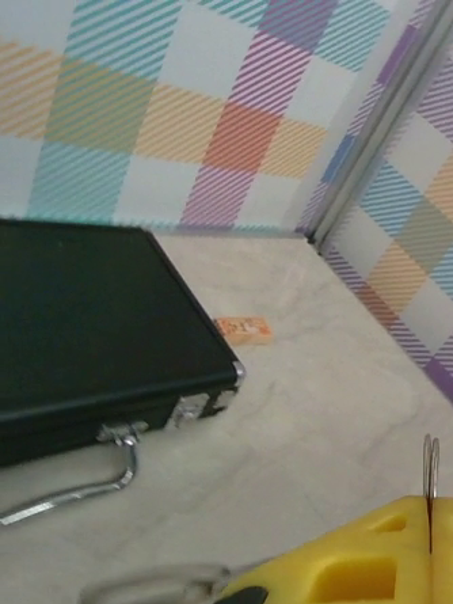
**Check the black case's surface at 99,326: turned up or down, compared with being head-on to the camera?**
up

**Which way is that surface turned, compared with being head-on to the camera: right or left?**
right

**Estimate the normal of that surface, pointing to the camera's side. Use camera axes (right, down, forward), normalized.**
[0.38, -0.72, -0.58]

